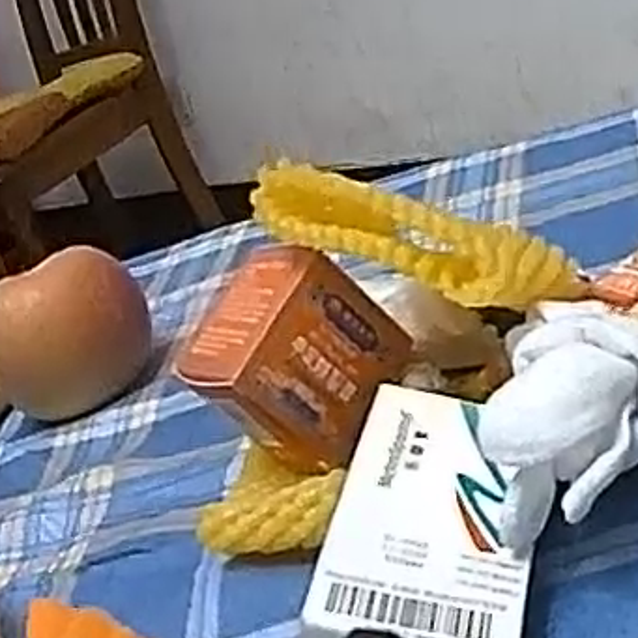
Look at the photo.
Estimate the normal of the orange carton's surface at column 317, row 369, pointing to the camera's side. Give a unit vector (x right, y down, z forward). (0.46, 0.04, -0.89)
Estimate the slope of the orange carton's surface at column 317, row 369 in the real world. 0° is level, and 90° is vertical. 82°
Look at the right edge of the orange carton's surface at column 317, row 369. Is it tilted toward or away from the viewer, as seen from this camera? away from the viewer
